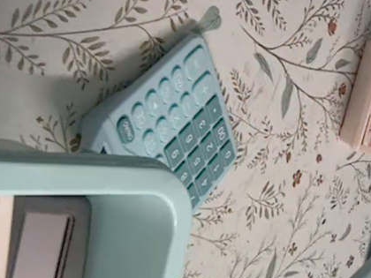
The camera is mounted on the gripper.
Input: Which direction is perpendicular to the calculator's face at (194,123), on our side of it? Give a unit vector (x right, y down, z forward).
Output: (0.75, 0.18, -0.63)
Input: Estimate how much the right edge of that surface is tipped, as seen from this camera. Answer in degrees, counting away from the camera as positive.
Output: 51
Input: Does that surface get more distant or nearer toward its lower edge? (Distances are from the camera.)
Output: more distant
